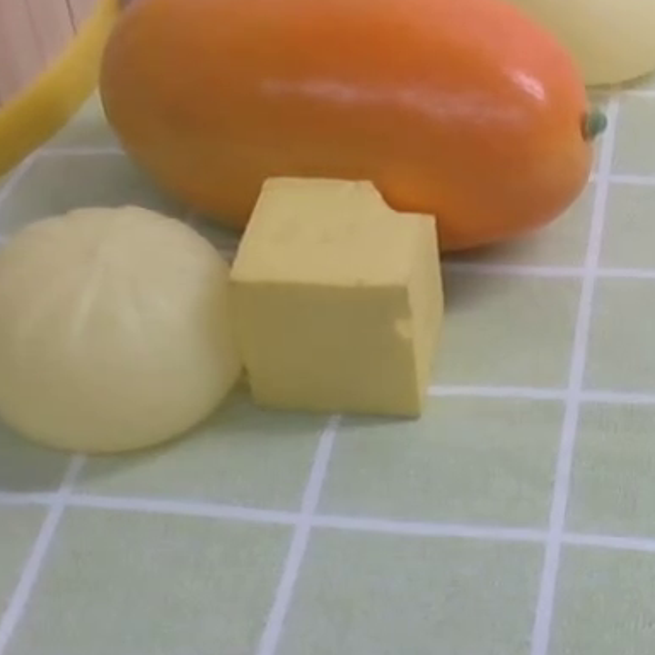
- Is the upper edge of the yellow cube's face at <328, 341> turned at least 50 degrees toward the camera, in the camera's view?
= no
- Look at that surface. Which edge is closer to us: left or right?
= the right edge
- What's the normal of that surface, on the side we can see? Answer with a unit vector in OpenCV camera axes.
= [-0.20, 0.64, -0.74]
